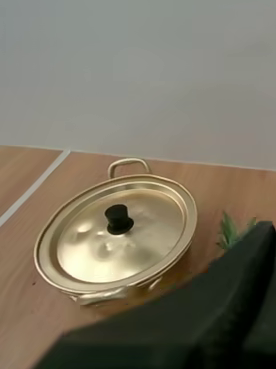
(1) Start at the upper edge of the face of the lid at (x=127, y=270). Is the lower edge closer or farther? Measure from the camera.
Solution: closer
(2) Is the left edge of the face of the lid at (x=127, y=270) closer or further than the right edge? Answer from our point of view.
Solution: further
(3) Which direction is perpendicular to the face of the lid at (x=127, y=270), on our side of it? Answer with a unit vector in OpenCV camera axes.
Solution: [-0.25, -0.71, -0.66]
